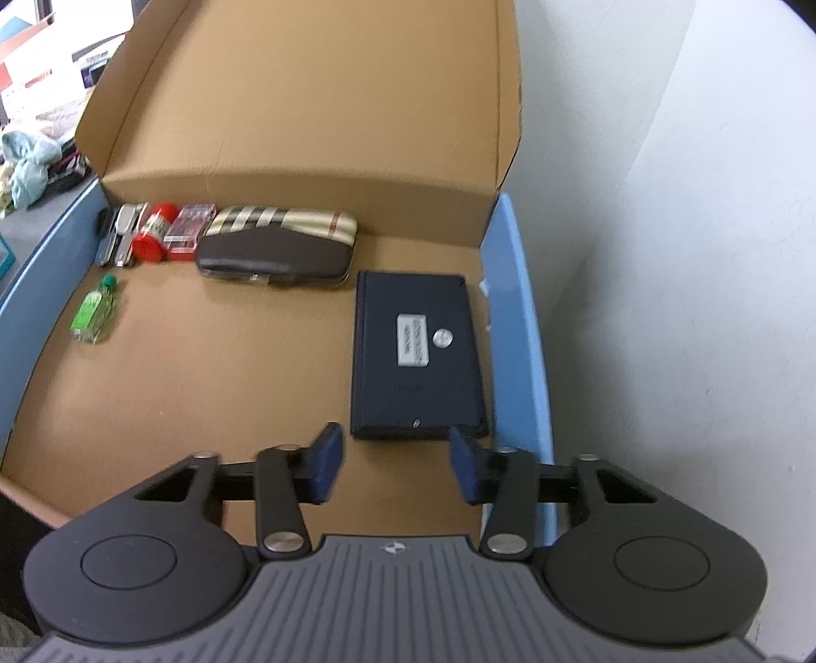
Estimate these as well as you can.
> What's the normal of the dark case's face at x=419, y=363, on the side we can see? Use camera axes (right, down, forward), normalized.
(0.11, -0.55, -0.83)
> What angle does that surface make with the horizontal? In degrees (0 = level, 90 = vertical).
1 degree
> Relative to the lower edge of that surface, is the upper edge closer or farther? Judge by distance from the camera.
farther
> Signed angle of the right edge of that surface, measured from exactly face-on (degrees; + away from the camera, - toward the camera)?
9
